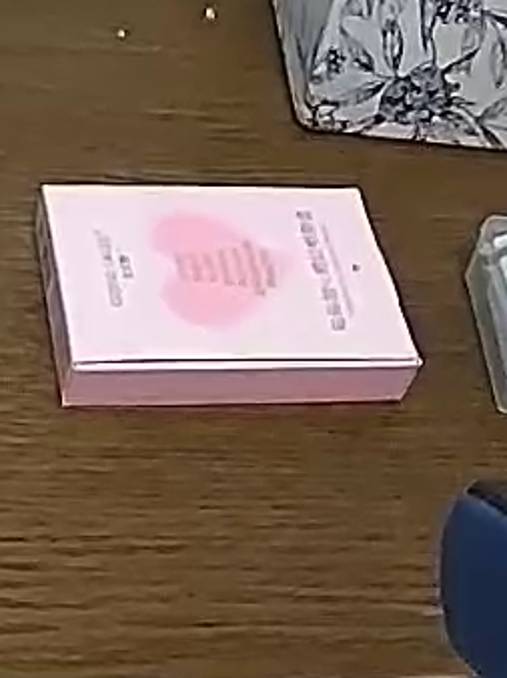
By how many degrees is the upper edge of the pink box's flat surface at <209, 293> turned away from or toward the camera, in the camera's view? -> Away from the camera by 44 degrees
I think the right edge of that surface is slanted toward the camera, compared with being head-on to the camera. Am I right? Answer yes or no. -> No
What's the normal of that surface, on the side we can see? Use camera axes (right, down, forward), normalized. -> (0.22, -0.66, -0.72)
